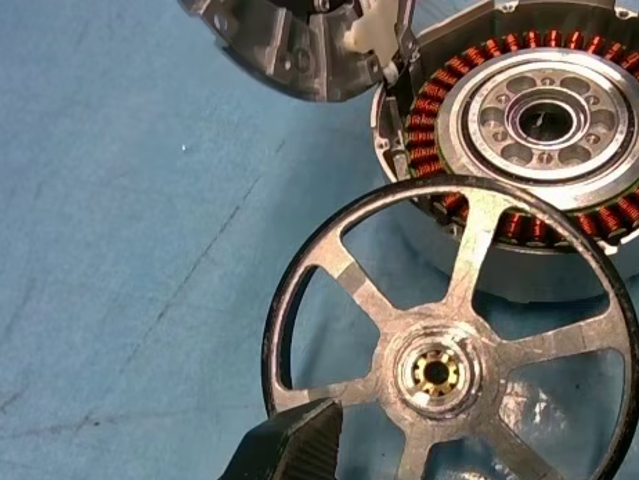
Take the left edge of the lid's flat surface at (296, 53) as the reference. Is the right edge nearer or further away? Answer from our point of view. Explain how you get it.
Normal (right, down, forward): [0.62, 0.11, -0.78]
Result: further away

